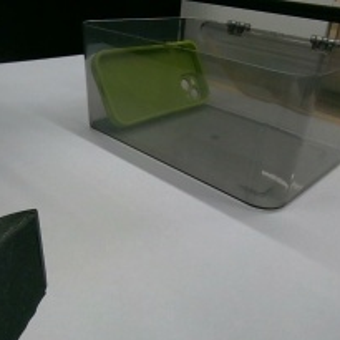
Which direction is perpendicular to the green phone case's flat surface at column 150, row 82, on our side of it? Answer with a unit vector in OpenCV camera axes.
(-0.69, 0.30, -0.66)
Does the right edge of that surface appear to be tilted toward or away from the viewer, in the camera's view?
Toward
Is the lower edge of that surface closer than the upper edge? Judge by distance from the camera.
No
